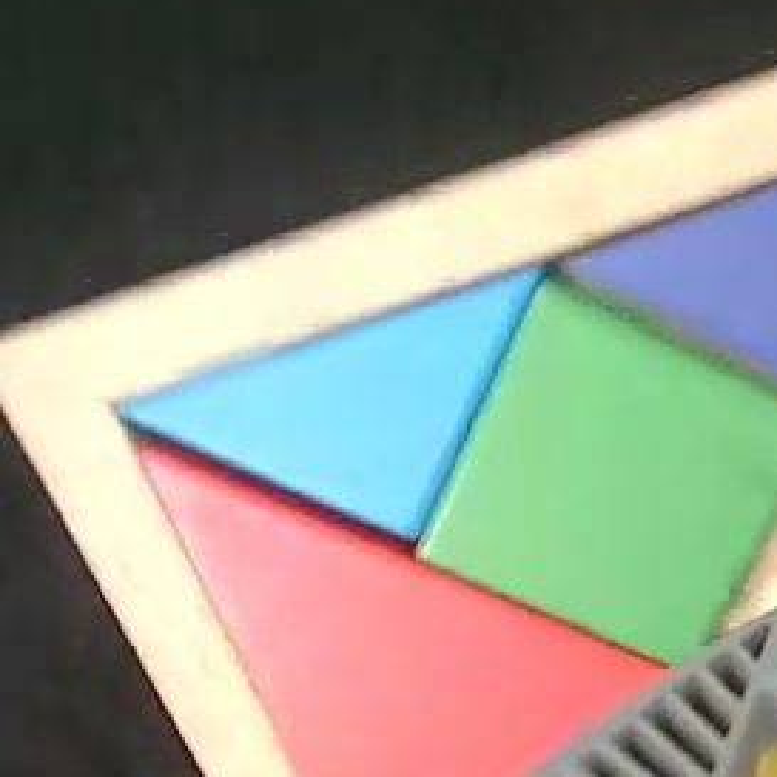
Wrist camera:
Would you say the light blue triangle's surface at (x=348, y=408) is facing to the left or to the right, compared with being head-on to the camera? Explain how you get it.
Normal (right, down, forward): x=-0.28, y=0.18, z=-0.94
Result: left
